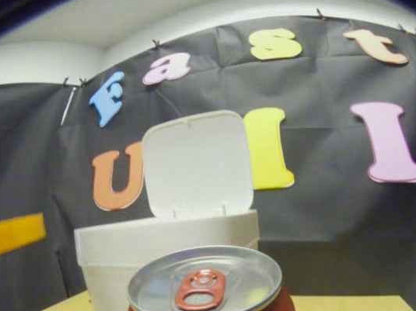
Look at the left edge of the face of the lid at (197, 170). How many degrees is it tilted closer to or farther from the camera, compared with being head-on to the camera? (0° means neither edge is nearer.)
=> farther by 26°
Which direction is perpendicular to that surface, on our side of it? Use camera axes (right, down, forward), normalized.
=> x=-0.39, y=-0.18, z=-0.90
